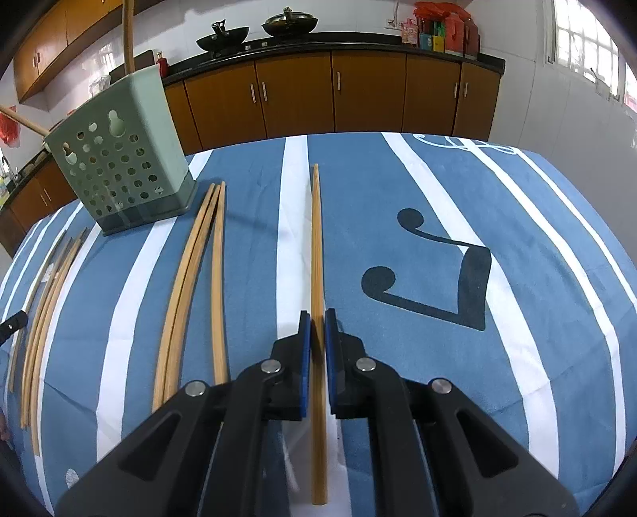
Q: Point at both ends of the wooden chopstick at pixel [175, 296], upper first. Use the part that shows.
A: [213, 183] and [157, 412]
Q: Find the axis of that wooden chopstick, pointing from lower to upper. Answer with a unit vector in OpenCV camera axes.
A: [-0.09, -0.77, 0.64]
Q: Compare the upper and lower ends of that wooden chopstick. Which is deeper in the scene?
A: upper
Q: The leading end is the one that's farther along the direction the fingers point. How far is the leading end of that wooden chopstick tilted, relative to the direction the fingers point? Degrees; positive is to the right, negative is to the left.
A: -6
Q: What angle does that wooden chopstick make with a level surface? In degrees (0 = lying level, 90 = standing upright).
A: 1 degree
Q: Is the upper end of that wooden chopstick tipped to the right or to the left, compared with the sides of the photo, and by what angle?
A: 14 degrees right
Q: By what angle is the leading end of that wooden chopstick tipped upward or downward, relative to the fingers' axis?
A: 36 degrees up
